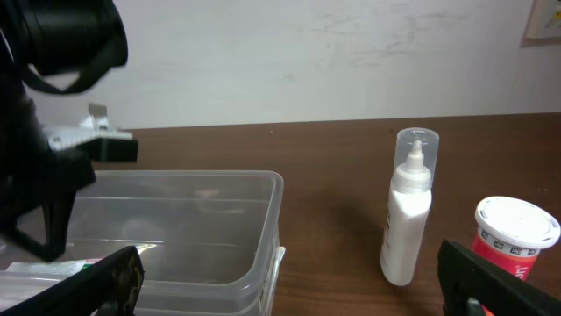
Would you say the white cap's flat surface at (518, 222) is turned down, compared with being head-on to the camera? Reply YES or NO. NO
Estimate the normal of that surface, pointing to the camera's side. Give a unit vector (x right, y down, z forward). x=-0.16, y=-0.86, z=-0.48
